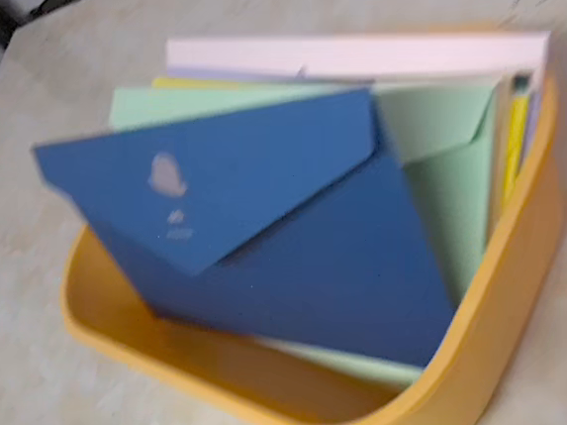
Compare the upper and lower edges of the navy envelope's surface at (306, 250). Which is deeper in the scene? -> the lower edge
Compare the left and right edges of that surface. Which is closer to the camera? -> the right edge
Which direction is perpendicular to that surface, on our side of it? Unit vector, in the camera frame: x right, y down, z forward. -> (-0.52, 0.64, -0.57)
